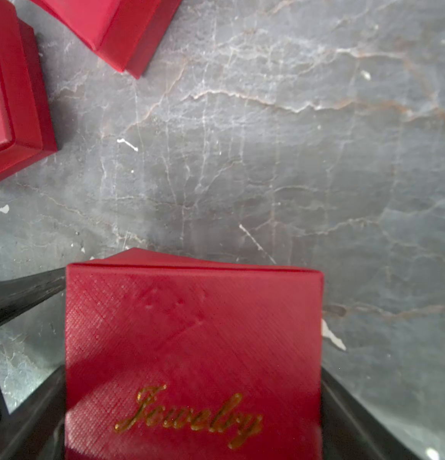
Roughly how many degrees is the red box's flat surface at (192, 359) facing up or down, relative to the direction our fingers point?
up by 32 deg
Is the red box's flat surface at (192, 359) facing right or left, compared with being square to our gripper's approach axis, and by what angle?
left by 4 deg
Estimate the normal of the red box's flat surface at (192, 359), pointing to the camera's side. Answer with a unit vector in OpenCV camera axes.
[0.07, -0.09, -0.99]
